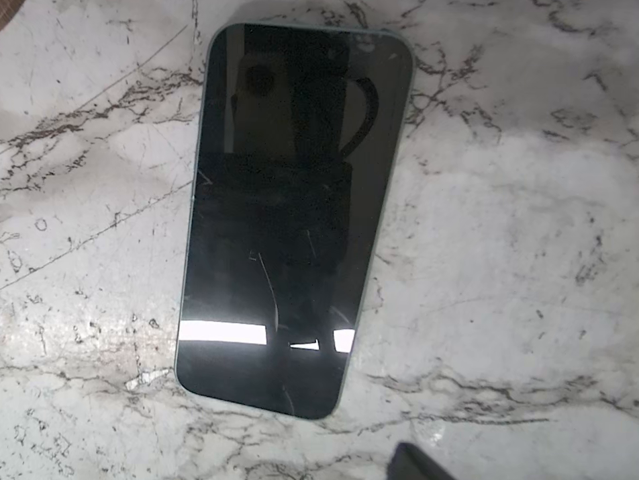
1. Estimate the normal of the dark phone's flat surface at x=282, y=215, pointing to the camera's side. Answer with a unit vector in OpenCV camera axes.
(0.13, 0.31, -0.94)
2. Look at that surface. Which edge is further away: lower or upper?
The lower edge.
